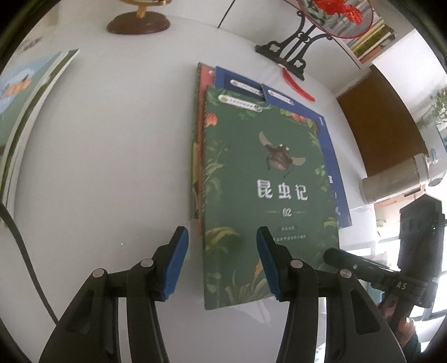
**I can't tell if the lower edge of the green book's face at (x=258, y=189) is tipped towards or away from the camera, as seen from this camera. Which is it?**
towards the camera

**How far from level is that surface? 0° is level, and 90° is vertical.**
4 degrees

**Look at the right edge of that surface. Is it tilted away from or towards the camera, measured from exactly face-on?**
away from the camera

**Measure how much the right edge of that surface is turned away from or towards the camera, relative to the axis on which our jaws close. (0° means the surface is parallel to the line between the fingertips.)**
19 degrees away from the camera

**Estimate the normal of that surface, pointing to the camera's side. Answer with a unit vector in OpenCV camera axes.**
[0.34, -0.32, -0.88]

